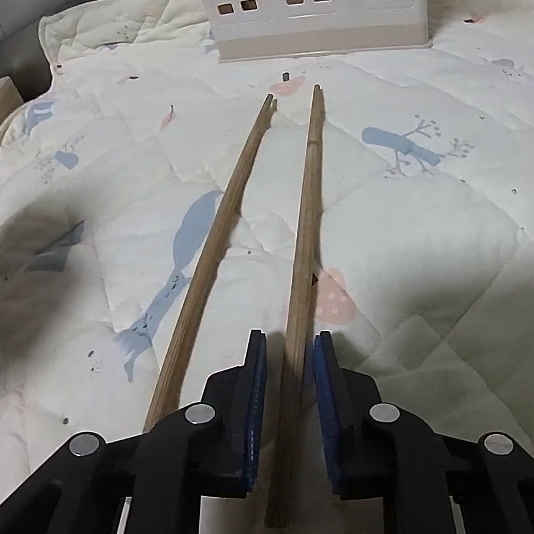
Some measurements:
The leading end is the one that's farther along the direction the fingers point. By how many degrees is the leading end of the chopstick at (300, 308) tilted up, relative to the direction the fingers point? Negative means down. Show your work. Ends: upper (319, 85); lower (276, 527)
Axis, lower to upper (right, down, forward): (0.13, -0.81, 0.57)
Fingers: (0.05, -0.30, 0.95)
Result: 37
